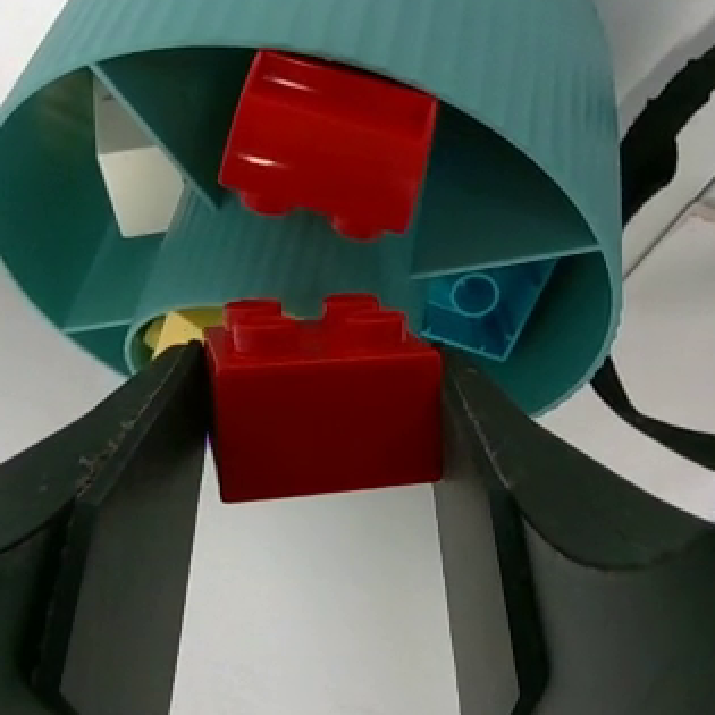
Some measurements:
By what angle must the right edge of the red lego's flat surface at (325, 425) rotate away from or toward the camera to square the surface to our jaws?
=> turn it toward the camera by 5 deg
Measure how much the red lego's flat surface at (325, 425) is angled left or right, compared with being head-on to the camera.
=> right by 4 deg
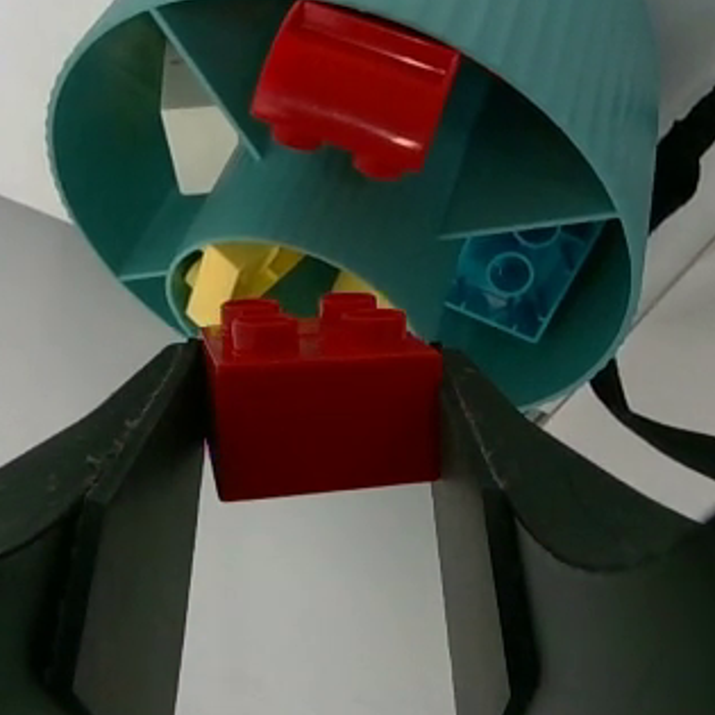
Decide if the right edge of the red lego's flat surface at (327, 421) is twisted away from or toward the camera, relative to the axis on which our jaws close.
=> away
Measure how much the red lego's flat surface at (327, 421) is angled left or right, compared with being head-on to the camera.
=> right by 11 deg
